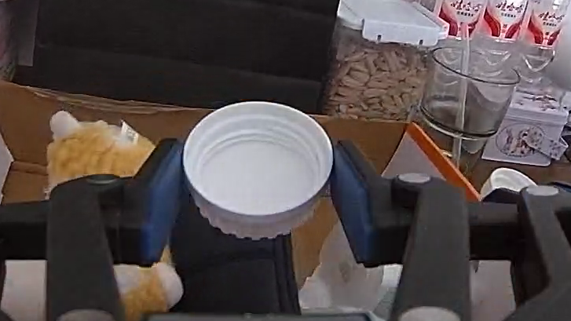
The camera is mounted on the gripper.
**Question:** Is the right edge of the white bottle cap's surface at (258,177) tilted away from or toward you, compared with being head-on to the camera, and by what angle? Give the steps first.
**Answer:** Normal (right, down, forward): (0.05, -0.52, -0.85)
Result: away from me by 1°

